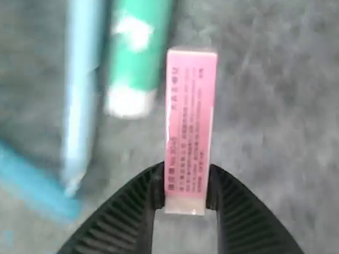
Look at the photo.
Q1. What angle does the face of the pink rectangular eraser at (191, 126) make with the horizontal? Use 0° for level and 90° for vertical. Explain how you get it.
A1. Normal (right, down, forward): x=-0.19, y=0.38, z=-0.90
Up: x=-0.12, y=0.40, z=-0.91
Result: 4°.

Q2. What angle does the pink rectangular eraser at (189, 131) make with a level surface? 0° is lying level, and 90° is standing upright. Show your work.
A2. Ends: lower (184, 214); upper (193, 49)
Axis, upper to lower (right, down, forward): x=-0.02, y=0.92, z=0.40
Up: x=-0.12, y=0.40, z=-0.91
Result: 1°.

